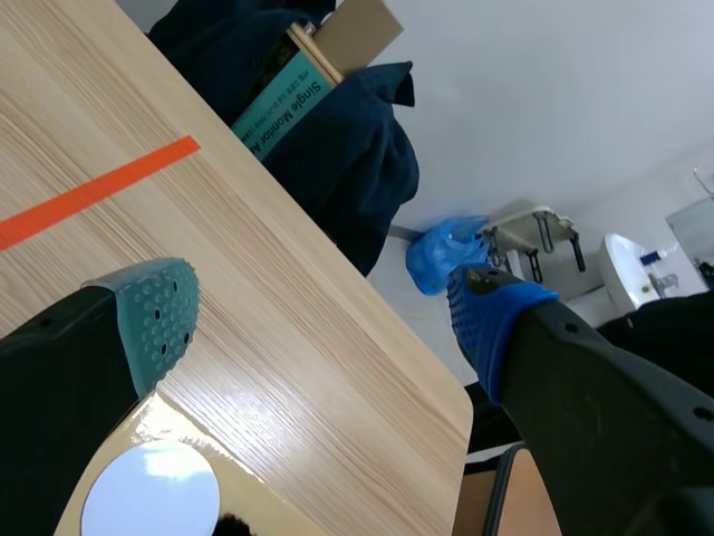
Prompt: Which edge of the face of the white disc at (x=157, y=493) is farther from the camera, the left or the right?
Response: Right

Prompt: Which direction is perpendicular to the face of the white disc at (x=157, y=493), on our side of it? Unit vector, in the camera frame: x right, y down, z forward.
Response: x=0.65, y=-0.41, z=-0.64

